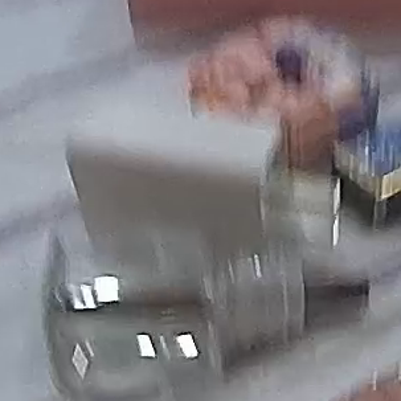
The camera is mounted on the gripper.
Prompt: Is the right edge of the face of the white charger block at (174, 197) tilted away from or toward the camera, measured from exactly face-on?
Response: Toward the camera

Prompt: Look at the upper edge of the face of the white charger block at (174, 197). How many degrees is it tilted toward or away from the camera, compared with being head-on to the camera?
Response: Toward the camera by 37 degrees

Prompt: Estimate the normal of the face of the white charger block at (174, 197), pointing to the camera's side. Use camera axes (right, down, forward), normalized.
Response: [-0.34, 0.57, -0.75]

